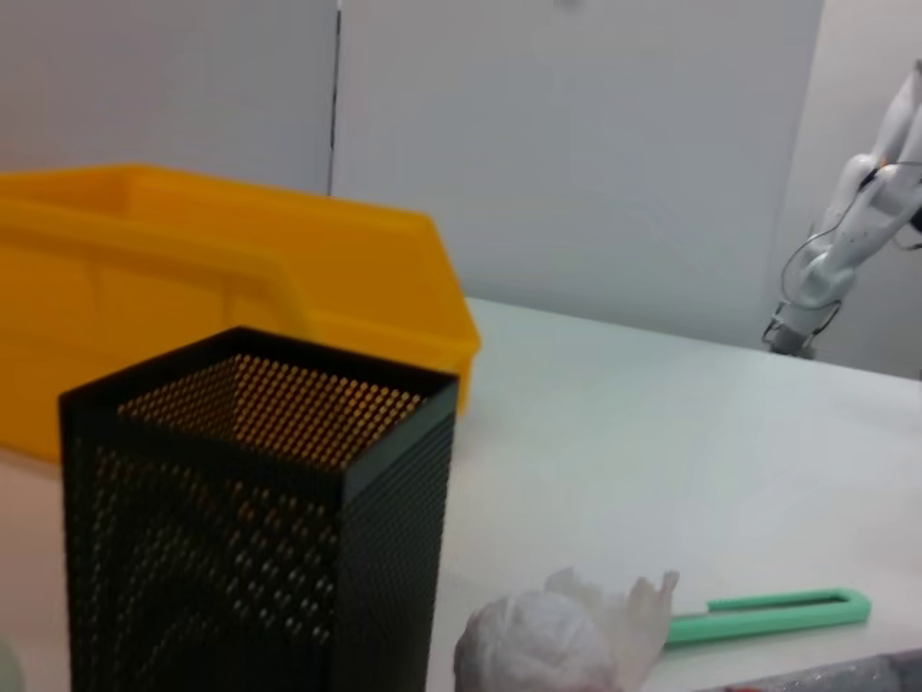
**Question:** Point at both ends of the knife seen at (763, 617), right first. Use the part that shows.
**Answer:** (870, 602) and (663, 630)

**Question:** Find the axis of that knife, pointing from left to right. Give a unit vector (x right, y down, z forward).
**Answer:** [0.92, 0.01, 0.40]

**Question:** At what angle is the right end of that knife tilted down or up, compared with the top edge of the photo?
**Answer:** up by 8°

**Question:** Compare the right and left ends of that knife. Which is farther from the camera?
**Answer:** right

